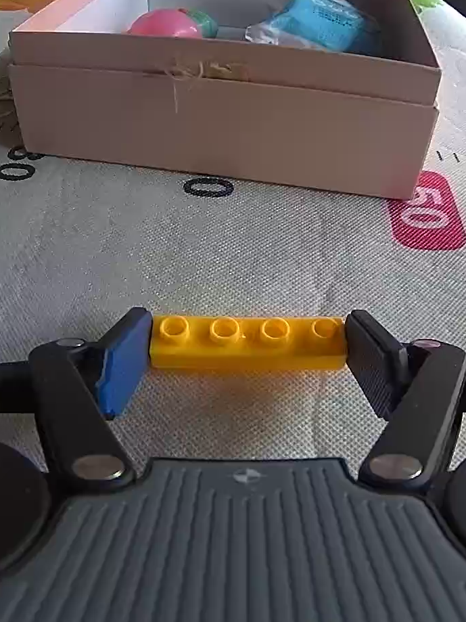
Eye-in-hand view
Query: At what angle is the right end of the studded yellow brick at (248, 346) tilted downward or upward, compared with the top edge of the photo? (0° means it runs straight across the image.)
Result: Downward by 1°.
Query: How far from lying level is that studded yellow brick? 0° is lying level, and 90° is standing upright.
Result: 2°.
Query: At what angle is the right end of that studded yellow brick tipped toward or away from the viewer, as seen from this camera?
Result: 0°.
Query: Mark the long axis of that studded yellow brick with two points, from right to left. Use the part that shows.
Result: (347, 345) and (149, 343)
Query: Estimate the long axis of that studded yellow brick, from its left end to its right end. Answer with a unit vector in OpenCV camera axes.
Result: [1.00, 0.02, -0.03]
